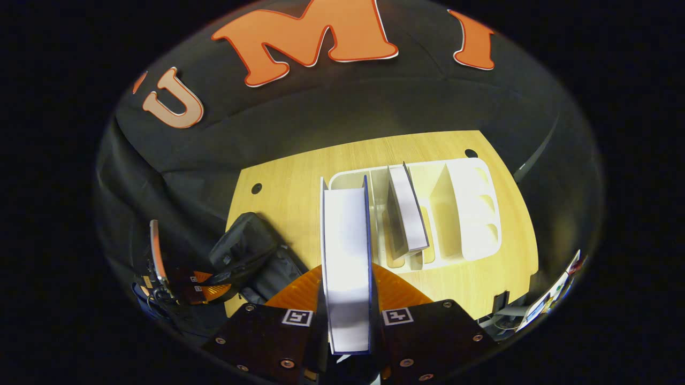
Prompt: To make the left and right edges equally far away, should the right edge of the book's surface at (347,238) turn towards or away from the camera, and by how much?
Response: turn it 2 degrees away from the camera

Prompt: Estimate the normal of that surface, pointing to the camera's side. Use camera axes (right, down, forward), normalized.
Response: x=-0.07, y=-0.32, z=-0.94

